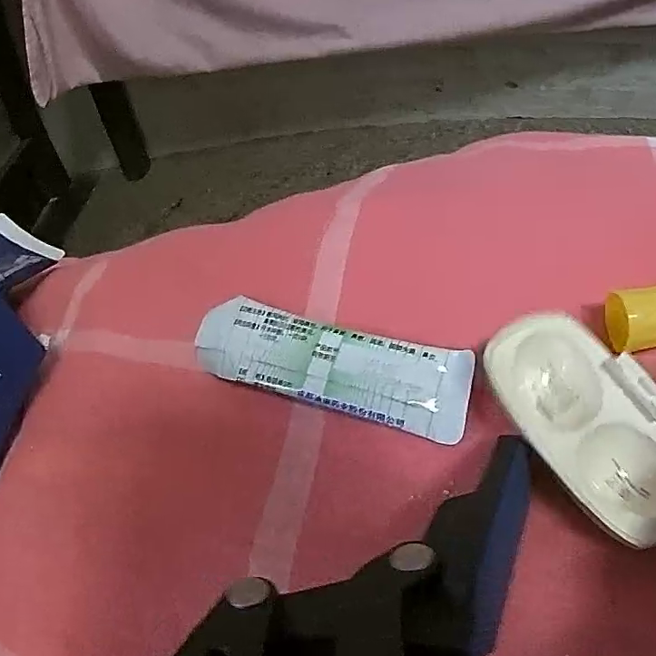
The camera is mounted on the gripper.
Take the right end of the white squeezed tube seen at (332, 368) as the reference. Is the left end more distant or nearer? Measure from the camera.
more distant
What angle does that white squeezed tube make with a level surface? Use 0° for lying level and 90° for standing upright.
1°
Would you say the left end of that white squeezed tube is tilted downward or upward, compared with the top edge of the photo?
up
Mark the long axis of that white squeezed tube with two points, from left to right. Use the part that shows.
(199, 324) and (469, 406)
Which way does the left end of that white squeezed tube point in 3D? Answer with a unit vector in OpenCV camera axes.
x=-0.86, y=-0.23, z=0.45
